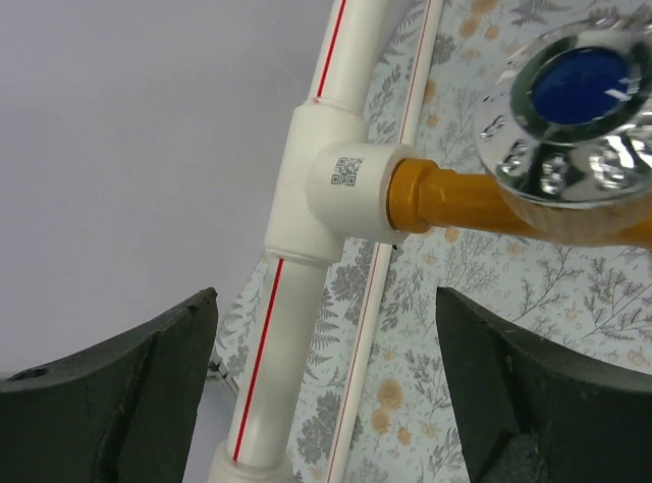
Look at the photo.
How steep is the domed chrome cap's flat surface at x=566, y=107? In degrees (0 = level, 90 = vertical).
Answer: 2°.
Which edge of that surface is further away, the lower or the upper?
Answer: Upper.
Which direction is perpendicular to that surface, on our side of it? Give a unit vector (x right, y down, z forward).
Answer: (-0.59, -0.19, -0.79)
